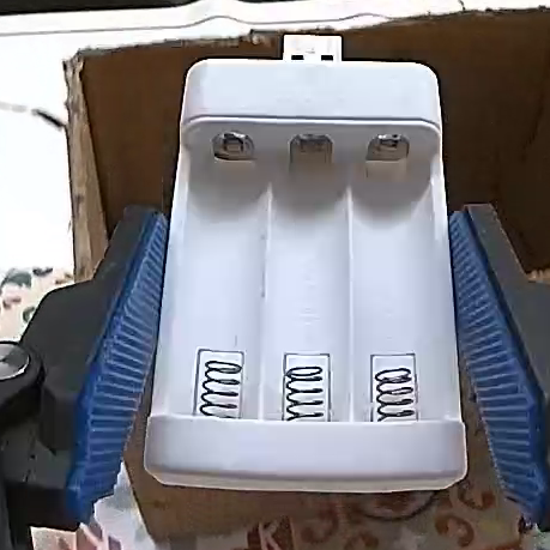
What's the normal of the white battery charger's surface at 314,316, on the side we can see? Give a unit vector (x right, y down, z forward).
(-0.04, -0.39, -0.92)
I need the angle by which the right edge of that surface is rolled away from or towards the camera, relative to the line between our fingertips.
Towards by 1 deg
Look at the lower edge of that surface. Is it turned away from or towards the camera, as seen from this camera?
Towards
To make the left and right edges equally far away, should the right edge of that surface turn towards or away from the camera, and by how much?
0 deg
